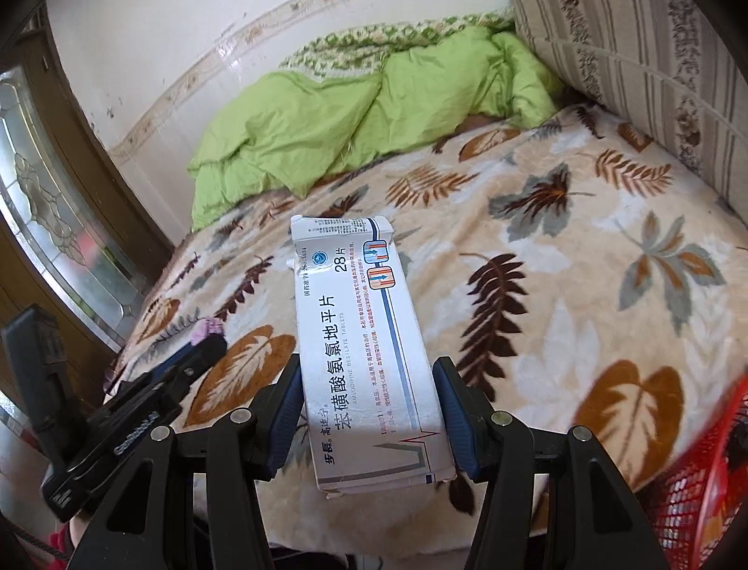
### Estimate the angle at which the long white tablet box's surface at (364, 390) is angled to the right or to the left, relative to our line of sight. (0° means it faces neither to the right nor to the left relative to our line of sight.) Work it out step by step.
Normal (right, down, forward): x=0.05, y=-0.55, z=-0.83
Result: 1° to the right

